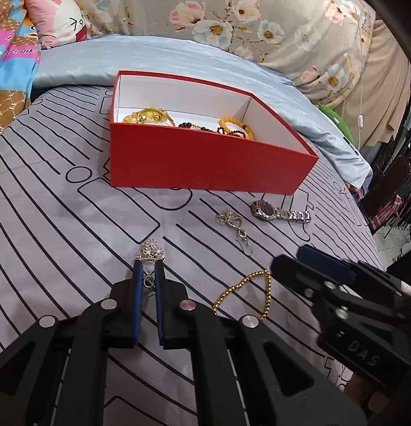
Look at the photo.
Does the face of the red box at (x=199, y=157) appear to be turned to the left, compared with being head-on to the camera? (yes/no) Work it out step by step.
Normal (right, down, forward): (0.24, 0.82, -0.53)
Result: No
